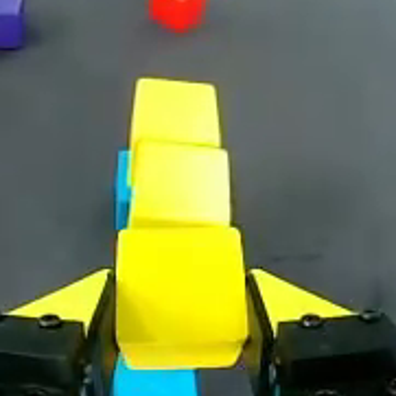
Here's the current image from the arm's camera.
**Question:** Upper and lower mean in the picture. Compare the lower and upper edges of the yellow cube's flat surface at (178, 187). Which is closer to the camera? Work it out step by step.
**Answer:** Normal (right, down, forward): (0.15, -0.53, -0.84)
Result: lower

